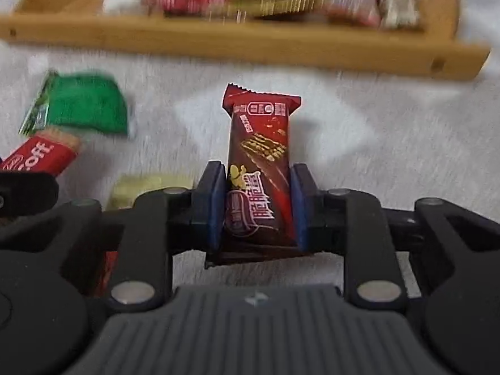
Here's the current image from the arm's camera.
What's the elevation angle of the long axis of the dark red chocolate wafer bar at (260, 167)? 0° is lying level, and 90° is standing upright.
4 degrees.
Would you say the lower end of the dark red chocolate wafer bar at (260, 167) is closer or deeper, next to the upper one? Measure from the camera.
Closer.
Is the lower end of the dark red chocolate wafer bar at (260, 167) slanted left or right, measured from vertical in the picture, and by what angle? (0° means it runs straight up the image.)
1 degree left.
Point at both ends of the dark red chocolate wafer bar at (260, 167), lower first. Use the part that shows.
(258, 249) and (261, 85)
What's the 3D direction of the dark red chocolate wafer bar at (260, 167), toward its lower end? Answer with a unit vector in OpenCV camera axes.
(-0.03, 0.75, -0.66)
